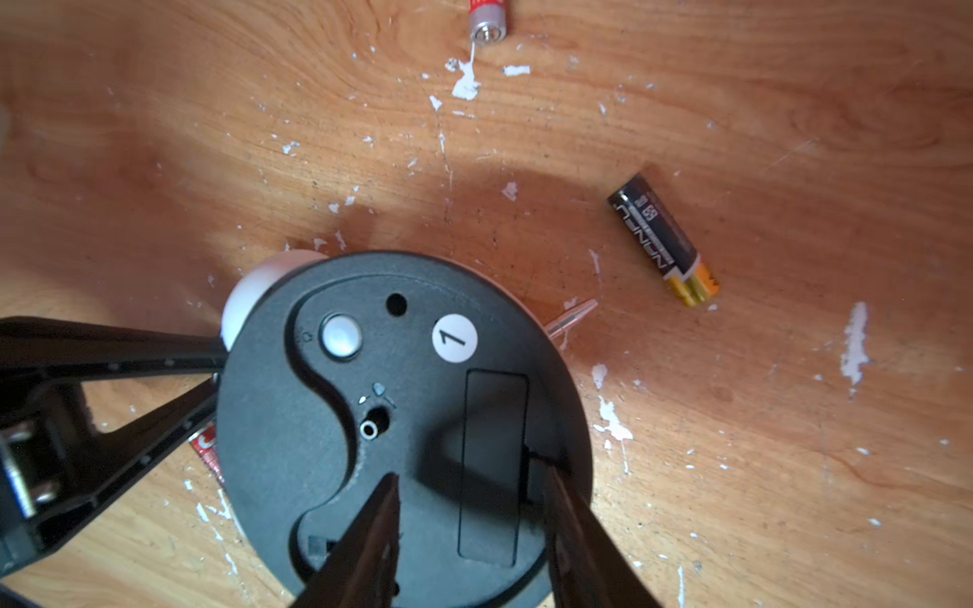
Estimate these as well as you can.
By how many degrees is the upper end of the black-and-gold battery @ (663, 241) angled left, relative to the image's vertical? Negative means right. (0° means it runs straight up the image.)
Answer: 34
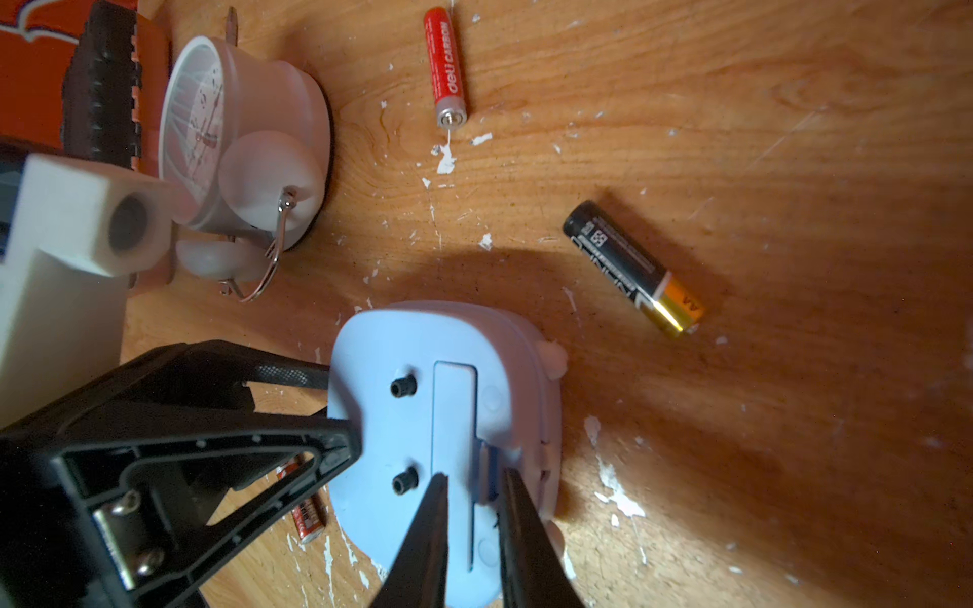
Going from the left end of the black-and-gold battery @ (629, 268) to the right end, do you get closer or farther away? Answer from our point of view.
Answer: closer
